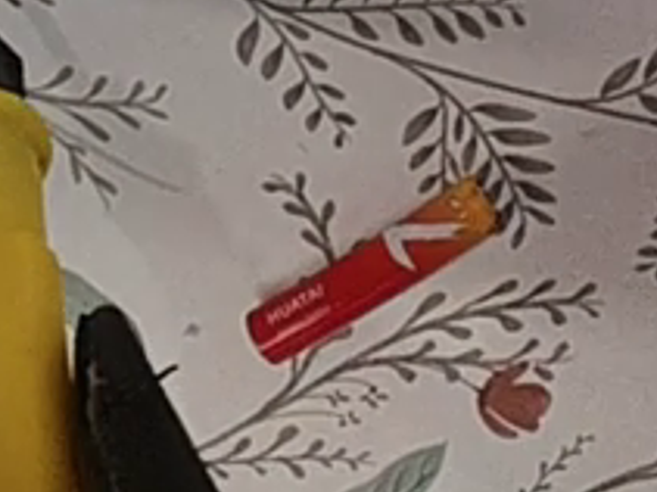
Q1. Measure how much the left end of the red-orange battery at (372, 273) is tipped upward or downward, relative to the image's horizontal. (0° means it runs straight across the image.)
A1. Downward by 32 degrees

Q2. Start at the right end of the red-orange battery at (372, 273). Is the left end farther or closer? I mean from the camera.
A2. Farther

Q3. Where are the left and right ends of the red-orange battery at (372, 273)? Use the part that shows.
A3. (254, 343) and (486, 198)

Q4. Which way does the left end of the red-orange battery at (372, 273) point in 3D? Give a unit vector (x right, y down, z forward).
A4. x=-0.82, y=0.51, z=0.25

